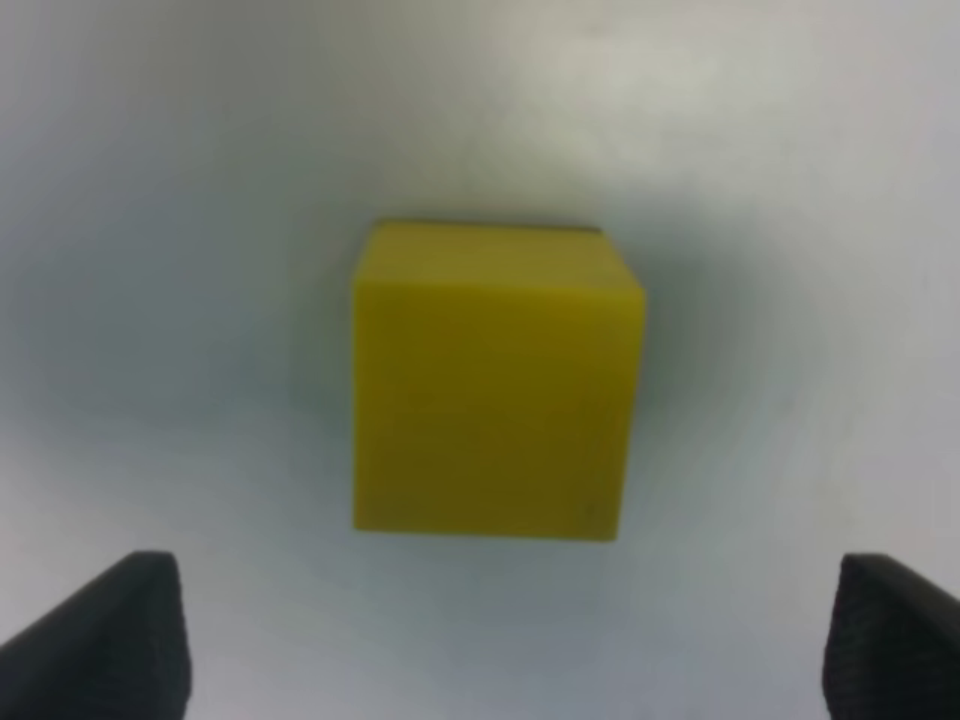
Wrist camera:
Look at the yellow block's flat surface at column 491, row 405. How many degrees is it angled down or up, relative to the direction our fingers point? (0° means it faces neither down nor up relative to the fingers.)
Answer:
0°.
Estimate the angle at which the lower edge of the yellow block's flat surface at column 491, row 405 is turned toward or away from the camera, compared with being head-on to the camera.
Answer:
Away by 25°.
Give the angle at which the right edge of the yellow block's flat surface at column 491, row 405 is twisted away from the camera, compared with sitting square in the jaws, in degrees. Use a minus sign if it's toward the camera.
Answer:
4
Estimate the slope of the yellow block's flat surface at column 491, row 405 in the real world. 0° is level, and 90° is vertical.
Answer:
3°.
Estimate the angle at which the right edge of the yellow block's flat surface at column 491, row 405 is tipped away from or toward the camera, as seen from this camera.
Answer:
Away by 5°.
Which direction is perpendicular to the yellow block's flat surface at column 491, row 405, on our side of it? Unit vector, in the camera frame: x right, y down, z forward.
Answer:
[0.06, 0.38, -0.92]
